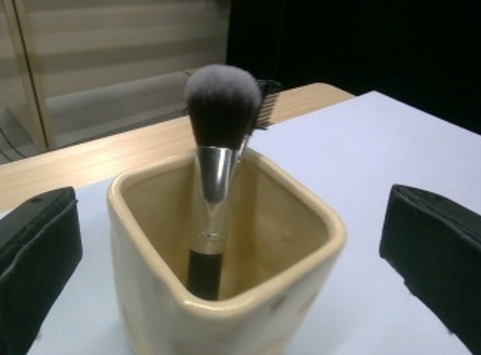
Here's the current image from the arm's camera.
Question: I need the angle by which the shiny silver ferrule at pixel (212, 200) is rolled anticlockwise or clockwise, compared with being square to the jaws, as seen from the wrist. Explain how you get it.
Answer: Ends: upper (215, 147); lower (208, 254)
Axis, lower to upper (right, down, forward): [0.08, -0.99, -0.10]
Fingers: [-0.12, -0.30, 0.95]
Result: Clockwise by 4°

